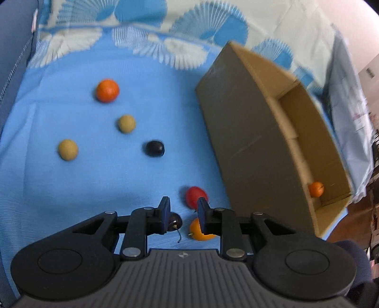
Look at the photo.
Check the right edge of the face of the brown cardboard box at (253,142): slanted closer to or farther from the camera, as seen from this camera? closer
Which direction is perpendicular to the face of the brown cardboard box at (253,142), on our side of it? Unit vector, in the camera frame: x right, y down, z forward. [-0.85, 0.01, -0.53]
